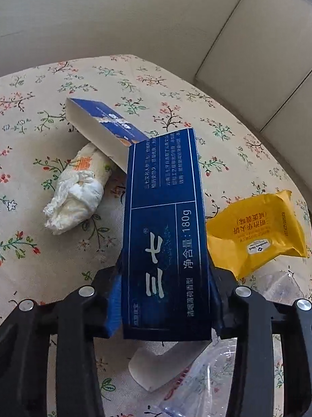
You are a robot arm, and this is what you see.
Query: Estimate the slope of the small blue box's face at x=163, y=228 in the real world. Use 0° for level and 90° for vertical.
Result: 38°
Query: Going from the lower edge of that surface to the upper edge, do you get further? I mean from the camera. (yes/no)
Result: yes
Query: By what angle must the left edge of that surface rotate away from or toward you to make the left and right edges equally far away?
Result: turn it 17° toward me
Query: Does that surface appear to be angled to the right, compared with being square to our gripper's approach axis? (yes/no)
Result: no
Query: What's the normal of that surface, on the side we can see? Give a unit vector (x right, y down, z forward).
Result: (-0.31, -0.32, -0.89)
